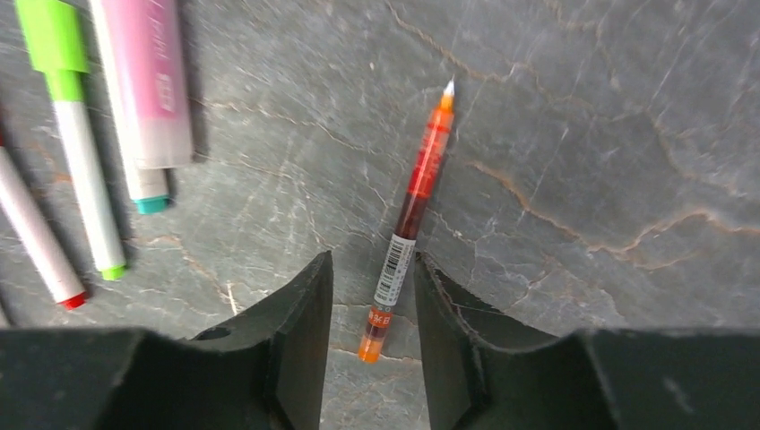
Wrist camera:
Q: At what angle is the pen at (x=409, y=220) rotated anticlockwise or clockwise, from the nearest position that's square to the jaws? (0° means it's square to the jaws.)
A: 20° clockwise
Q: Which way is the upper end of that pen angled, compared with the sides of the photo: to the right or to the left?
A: right
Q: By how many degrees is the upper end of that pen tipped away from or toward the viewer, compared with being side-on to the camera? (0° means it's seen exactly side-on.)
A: 14° toward
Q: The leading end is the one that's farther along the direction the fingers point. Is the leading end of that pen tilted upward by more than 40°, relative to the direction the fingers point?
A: yes
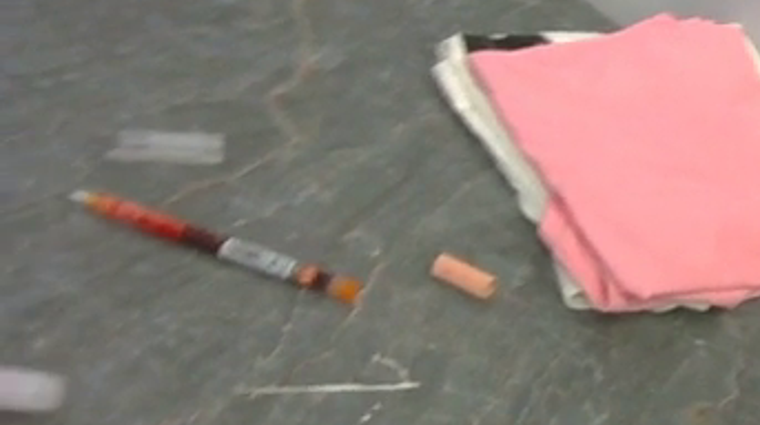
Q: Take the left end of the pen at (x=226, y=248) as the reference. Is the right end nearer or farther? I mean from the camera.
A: nearer
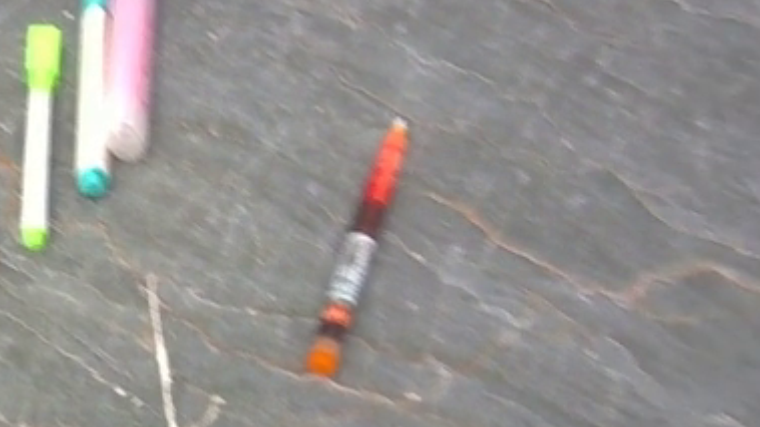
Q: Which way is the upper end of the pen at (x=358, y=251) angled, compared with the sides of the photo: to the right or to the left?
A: right
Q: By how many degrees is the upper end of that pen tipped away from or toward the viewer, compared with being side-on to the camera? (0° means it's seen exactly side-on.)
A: 37° away
